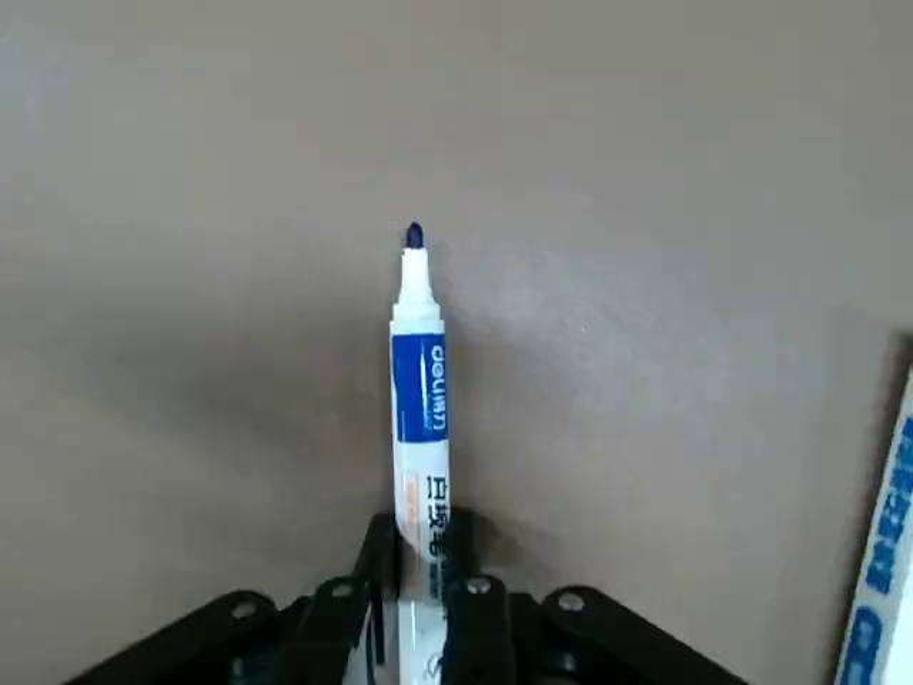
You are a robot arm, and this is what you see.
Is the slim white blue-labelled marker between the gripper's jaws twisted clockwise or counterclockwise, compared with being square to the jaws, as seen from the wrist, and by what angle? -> 1 degree counterclockwise
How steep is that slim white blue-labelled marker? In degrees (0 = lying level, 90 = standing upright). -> 1 degree
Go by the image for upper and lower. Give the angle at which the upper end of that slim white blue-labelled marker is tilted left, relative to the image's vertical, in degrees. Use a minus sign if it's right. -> 1
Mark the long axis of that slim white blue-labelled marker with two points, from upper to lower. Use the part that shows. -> 415,223 and 426,684
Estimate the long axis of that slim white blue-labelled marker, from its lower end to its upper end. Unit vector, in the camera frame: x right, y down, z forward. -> x=-0.03, y=-1.00, z=0.03
